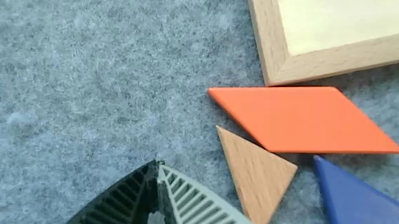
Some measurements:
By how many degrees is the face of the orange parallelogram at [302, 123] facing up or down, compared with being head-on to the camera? 5 deg up
